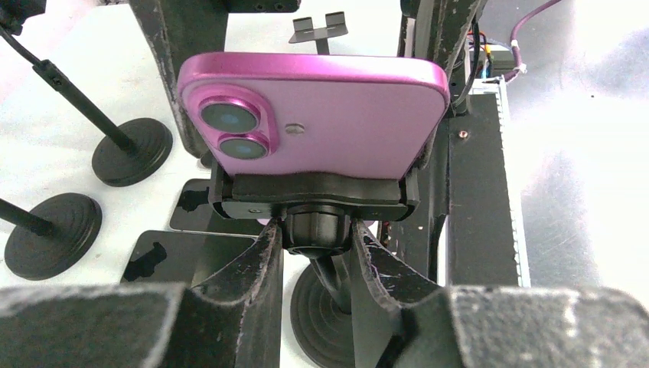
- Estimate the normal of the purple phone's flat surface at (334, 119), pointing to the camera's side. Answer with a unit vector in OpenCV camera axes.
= (-0.02, 0.90, -0.43)
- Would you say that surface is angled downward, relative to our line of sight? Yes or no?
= yes
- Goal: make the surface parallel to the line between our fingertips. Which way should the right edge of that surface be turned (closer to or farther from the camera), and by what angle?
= turn it 1 degree farther from the camera
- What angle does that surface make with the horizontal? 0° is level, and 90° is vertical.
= 83 degrees
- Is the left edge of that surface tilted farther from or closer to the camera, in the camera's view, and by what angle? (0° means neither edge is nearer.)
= 0 degrees
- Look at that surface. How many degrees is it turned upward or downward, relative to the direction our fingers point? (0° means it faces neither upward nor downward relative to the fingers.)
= 14 degrees down
